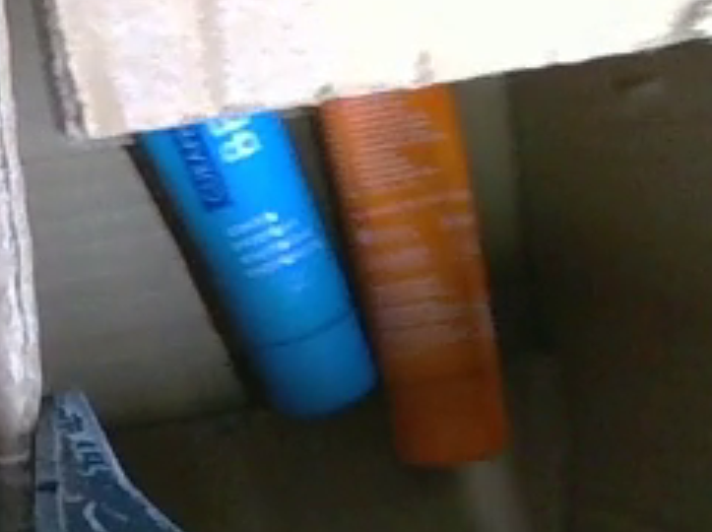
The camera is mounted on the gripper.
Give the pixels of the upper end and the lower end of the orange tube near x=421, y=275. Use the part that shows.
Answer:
x=381, y=89 and x=461, y=465
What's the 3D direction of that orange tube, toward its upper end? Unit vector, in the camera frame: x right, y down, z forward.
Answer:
(-0.21, -0.95, -0.24)
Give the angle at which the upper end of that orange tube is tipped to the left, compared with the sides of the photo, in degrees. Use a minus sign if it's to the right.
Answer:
12
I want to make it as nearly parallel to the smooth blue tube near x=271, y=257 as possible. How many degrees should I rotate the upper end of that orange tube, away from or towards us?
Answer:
Turn it towards us by 9 deg.
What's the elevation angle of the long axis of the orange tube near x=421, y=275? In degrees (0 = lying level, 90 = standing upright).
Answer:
3 deg.
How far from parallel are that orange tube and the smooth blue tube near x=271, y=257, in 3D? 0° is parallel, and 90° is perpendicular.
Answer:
11 deg.
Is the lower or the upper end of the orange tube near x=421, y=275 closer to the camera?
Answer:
Upper.
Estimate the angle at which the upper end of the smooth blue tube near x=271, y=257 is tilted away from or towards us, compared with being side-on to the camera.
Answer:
Towards by 21 deg.
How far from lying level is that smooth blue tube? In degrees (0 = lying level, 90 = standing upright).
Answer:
7 deg.
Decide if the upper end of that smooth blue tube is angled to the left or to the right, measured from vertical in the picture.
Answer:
Left.
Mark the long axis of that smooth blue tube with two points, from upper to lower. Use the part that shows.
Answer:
x=209, y=106 and x=334, y=411
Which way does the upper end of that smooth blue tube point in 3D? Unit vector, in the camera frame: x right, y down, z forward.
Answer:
(-0.32, -0.87, -0.38)
